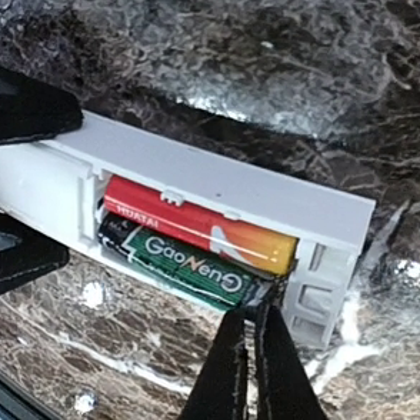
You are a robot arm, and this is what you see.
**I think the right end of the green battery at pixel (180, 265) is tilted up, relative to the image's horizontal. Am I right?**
no

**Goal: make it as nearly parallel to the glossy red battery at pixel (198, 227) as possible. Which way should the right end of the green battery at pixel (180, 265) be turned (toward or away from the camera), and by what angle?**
turn it 2 degrees away from the camera

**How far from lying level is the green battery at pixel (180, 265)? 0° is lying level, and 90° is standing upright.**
4 degrees

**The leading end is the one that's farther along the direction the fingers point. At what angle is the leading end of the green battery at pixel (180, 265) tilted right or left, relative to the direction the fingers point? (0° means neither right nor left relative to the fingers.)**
65 degrees left

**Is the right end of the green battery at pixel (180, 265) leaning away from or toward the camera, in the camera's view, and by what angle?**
21 degrees toward

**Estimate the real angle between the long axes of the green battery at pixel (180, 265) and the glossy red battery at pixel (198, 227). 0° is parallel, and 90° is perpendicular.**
4 degrees

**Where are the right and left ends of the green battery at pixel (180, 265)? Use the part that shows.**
(263, 302) and (100, 224)

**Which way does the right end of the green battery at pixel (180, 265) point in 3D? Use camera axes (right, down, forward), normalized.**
x=0.87, y=0.37, z=-0.33

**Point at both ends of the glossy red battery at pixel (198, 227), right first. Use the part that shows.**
(293, 260) and (105, 190)

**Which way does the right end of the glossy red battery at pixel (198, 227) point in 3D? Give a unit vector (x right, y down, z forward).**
x=0.90, y=0.32, z=-0.30

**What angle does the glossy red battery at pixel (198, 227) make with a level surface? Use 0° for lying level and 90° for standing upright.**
0 degrees

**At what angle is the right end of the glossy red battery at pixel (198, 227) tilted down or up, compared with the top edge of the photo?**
20 degrees down

